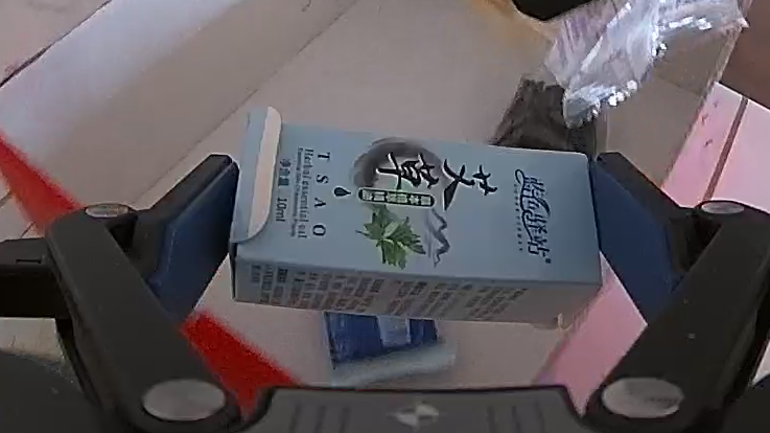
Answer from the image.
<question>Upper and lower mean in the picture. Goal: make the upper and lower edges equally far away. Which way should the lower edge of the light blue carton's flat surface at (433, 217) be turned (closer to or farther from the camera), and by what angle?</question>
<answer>turn it 26° farther from the camera</answer>
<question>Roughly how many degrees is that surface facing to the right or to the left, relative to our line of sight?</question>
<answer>8° right</answer>
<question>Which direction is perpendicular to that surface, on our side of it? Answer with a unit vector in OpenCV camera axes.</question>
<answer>[0.07, -0.44, -0.90]</answer>
